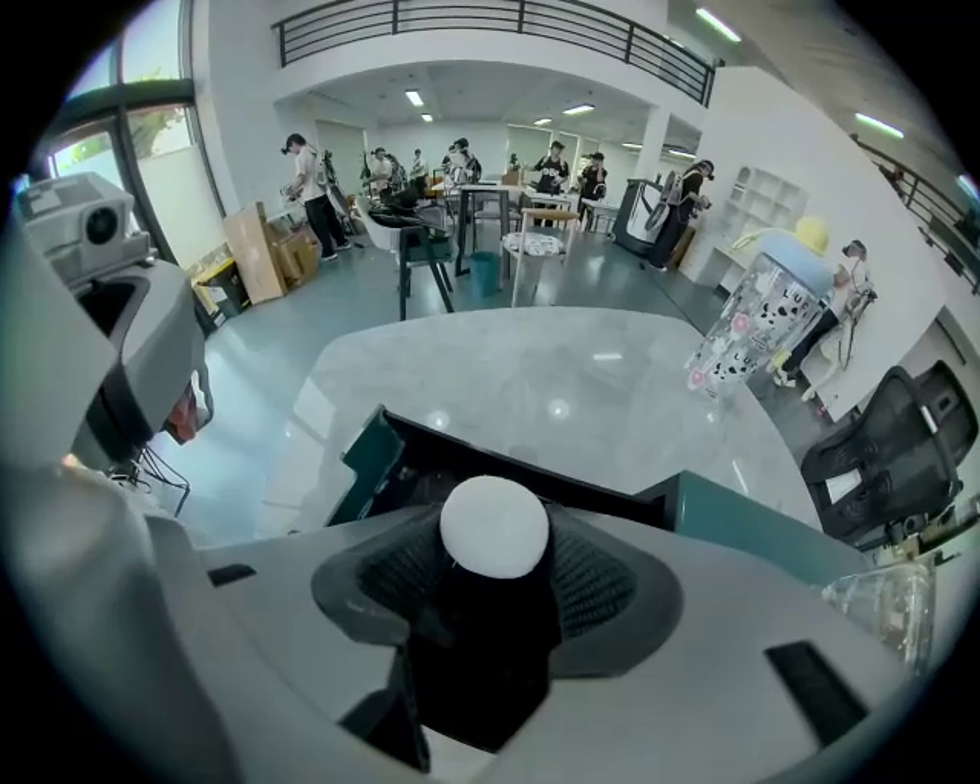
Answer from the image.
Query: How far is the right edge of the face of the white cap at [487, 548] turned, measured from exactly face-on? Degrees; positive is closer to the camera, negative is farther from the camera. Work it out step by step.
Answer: Normal (right, down, forward): x=-0.13, y=-0.41, z=-0.90
Result: 8
